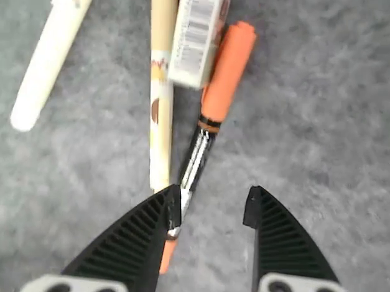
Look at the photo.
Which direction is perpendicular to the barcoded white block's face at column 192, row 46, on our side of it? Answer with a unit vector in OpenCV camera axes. x=-0.15, y=0.37, z=-0.92
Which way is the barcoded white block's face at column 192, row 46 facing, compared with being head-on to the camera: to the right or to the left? To the left
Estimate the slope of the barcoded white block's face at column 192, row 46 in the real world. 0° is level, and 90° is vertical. 4°
